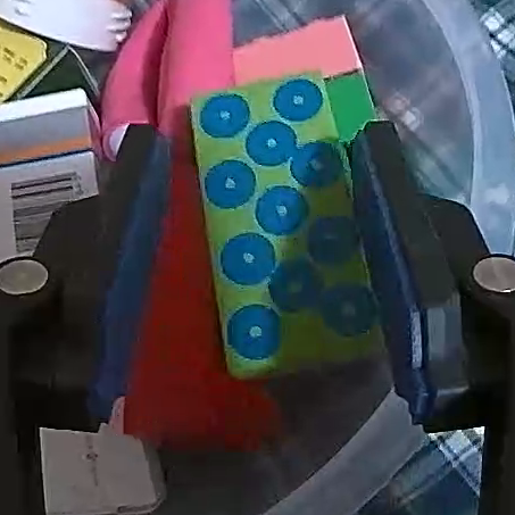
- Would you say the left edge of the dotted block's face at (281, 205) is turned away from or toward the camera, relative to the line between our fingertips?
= away from the camera
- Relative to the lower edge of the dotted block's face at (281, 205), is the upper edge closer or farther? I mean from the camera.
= farther
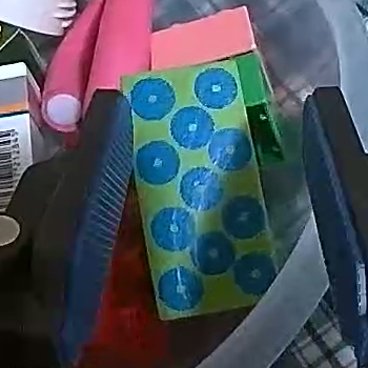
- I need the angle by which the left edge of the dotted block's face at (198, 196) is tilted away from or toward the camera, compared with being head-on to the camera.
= toward the camera by 2°
